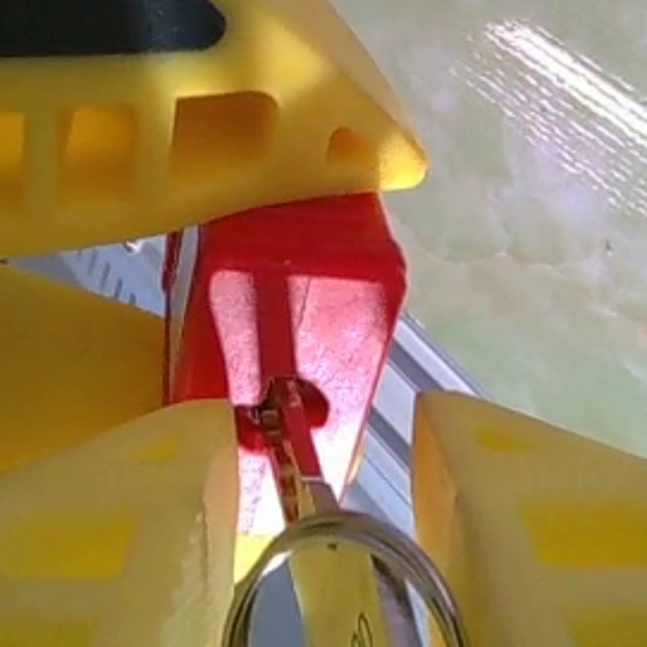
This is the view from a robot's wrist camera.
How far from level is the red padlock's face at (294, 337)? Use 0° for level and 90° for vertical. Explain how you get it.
Normal (right, down, forward): x=0.05, y=0.63, z=-0.78
Up: x=-0.68, y=0.31, z=-0.66
Result: 47°
